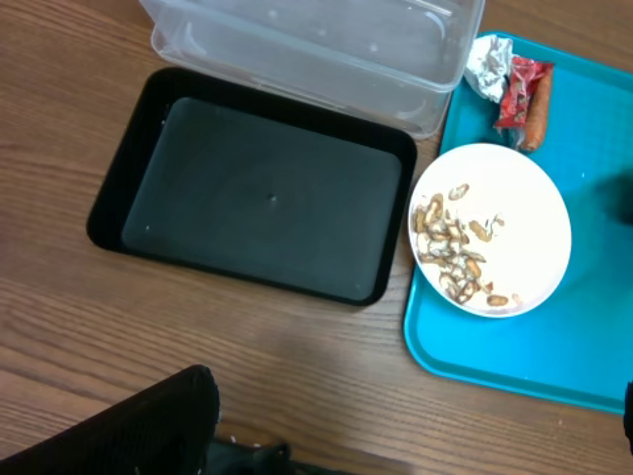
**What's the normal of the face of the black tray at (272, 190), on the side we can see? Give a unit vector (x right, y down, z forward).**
(-0.05, -0.22, -0.98)

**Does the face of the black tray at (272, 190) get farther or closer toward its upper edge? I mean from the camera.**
farther

